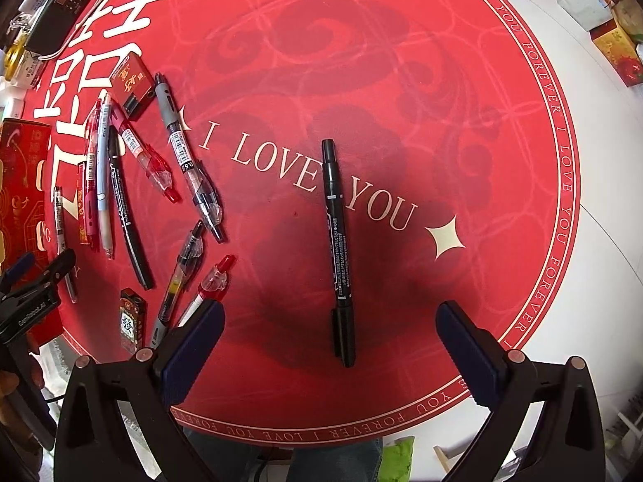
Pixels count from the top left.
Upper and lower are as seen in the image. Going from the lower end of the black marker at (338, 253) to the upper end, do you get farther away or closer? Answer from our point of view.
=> closer
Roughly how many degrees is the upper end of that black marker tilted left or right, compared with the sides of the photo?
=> 5 deg left
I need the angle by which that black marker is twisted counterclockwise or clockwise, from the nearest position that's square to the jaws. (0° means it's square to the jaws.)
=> 5 deg counterclockwise
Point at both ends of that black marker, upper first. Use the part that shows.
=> (328, 138) and (348, 367)
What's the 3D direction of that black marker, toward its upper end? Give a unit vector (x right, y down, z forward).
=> [-0.09, -0.98, -0.16]
